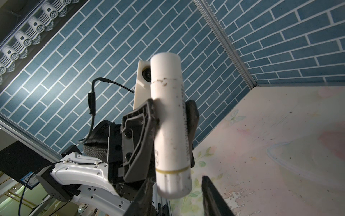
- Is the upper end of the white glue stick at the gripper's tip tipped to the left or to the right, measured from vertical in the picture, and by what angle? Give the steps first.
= Ends: upper x=164, y=52; lower x=176, y=198
Result: To the left by 5 deg.
